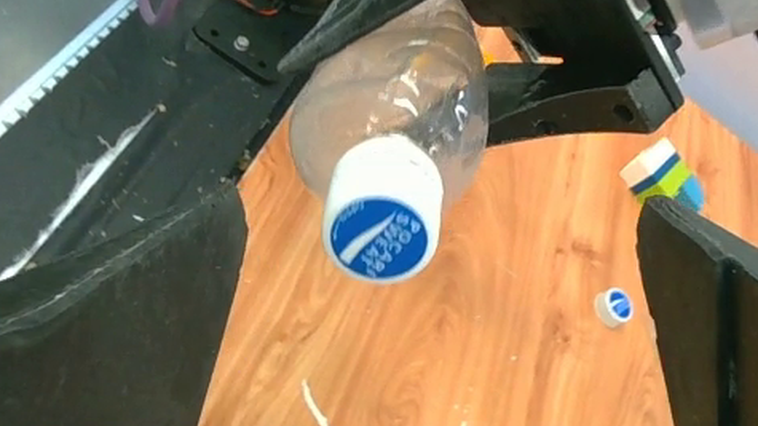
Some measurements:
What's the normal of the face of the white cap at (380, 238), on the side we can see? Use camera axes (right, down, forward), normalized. [-0.10, 0.50, -0.86]
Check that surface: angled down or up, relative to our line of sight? Down.
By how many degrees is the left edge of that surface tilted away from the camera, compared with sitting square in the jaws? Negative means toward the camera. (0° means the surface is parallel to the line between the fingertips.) -1
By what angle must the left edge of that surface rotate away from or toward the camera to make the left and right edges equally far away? Turn it toward the camera by 7 degrees.
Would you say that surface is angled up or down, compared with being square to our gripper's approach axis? Up.
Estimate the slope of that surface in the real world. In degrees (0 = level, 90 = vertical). 65 degrees.
